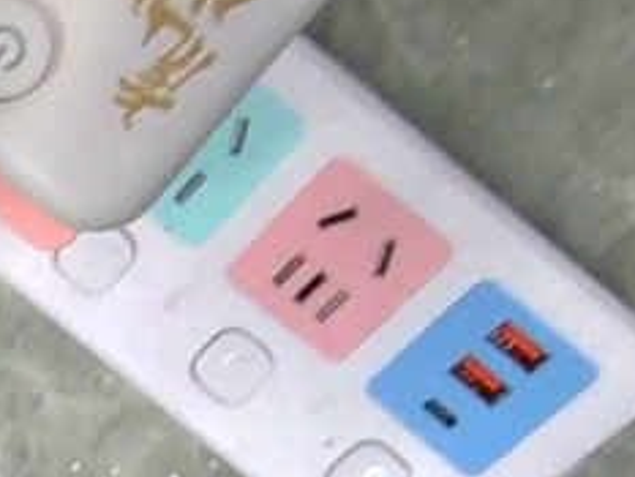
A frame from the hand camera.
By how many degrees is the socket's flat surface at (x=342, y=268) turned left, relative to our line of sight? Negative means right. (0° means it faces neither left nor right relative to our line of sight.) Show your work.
Normal (right, down, forward): (0.15, 0.19, -0.97)
Result: -10

